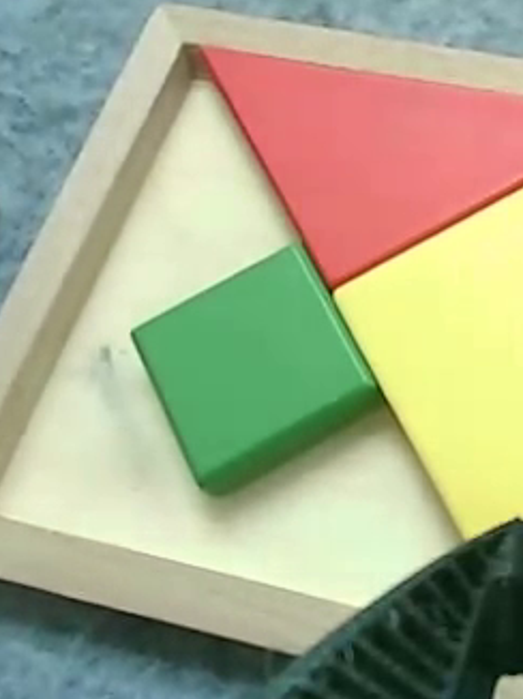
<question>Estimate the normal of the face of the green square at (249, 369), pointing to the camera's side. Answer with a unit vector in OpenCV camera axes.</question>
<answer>(-0.38, -0.39, -0.84)</answer>
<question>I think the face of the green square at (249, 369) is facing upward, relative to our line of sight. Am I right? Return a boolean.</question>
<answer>true</answer>
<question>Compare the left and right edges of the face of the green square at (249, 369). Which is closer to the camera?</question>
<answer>right</answer>
